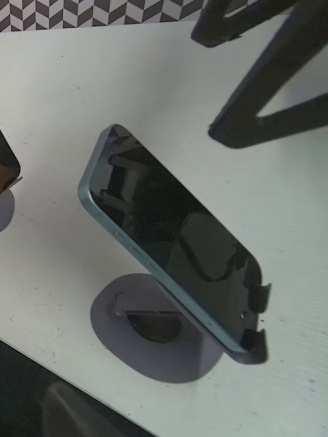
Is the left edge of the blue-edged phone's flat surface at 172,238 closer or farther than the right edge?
closer
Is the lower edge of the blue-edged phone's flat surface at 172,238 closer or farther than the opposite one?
closer
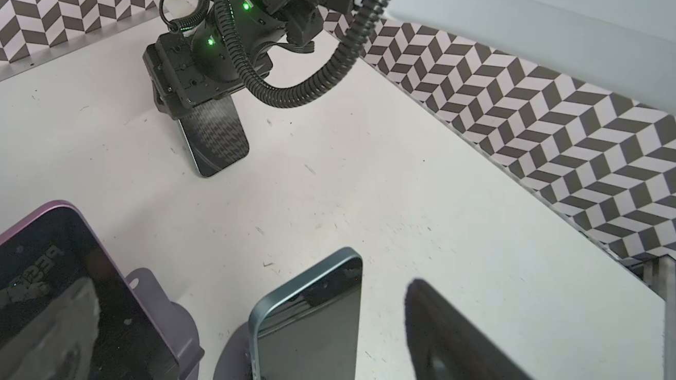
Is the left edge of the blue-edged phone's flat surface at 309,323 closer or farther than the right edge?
closer
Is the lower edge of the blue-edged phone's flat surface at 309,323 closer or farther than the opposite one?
farther
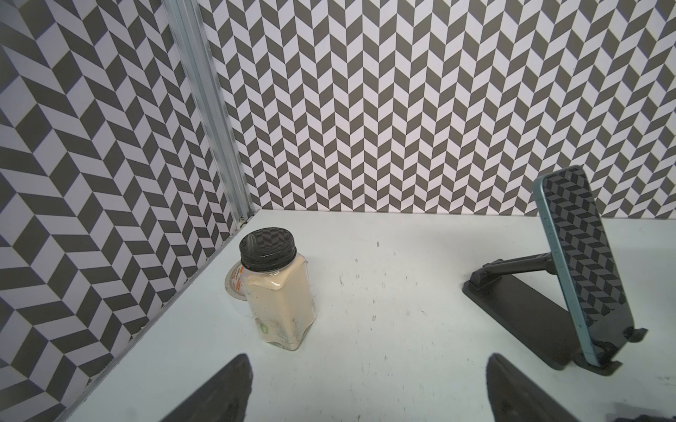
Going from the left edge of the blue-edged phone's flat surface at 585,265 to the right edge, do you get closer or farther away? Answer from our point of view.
farther away
